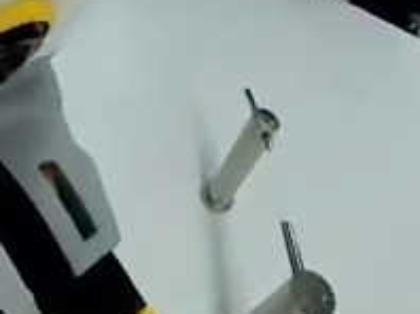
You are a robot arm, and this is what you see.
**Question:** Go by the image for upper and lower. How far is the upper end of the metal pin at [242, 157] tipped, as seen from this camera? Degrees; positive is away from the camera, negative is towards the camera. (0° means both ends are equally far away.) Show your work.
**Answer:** Ends: upper [275, 106]; lower [209, 208]
Axis, lower to upper (right, down, forward): x=0.37, y=-0.65, z=-0.66
Result: -40

